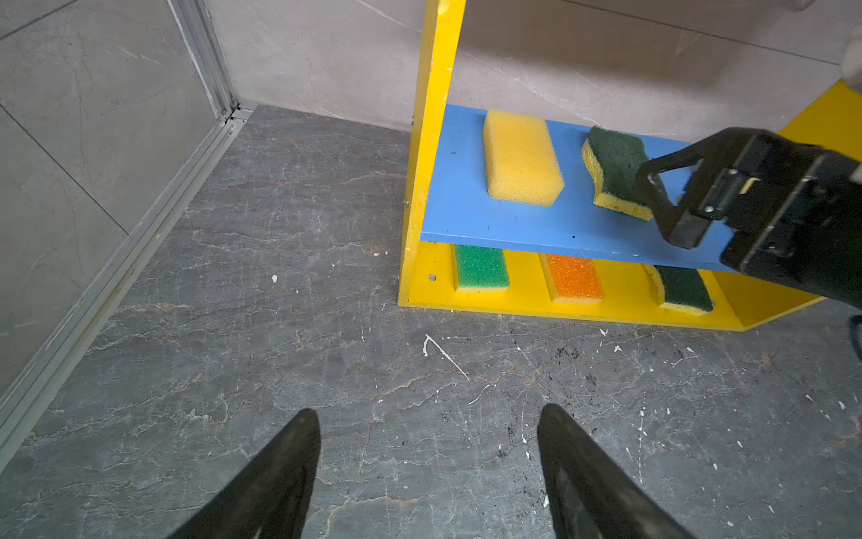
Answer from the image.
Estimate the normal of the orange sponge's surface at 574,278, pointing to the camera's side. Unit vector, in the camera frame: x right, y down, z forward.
[0.12, -0.50, -0.86]
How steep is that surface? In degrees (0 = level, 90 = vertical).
3°
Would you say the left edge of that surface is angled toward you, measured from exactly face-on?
yep
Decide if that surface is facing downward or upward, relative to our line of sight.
up
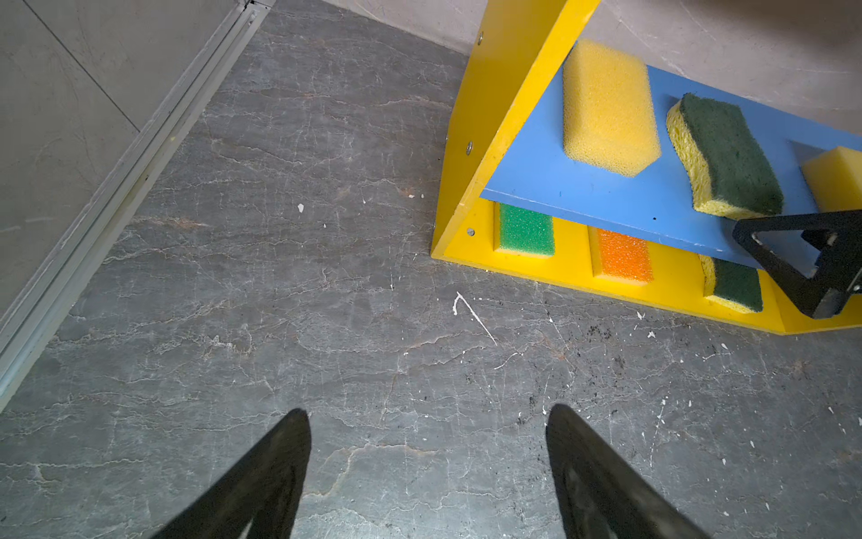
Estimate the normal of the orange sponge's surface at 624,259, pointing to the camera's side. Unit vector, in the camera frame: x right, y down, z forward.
[0.15, -0.26, -0.95]
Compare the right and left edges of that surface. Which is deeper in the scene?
the right edge
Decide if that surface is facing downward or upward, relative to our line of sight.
up
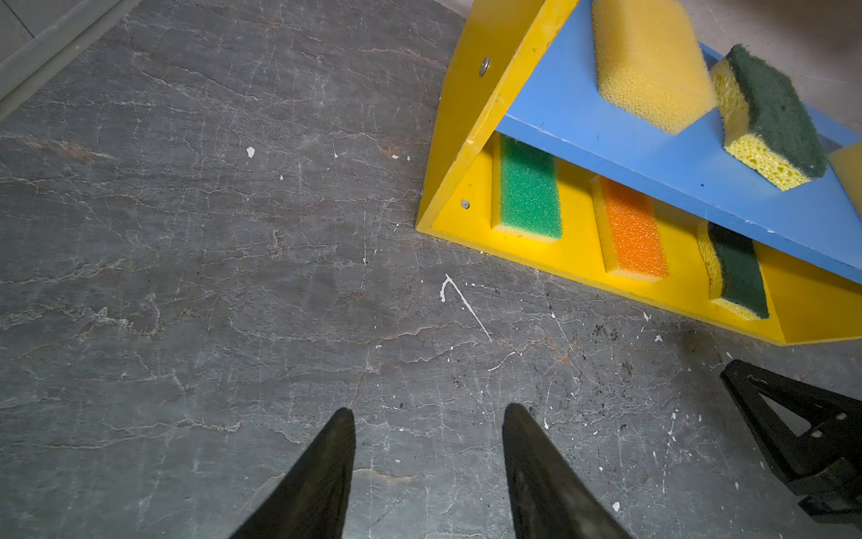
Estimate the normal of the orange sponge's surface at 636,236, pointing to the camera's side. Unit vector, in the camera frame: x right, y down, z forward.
[0.30, -0.32, -0.90]
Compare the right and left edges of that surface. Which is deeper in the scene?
the right edge
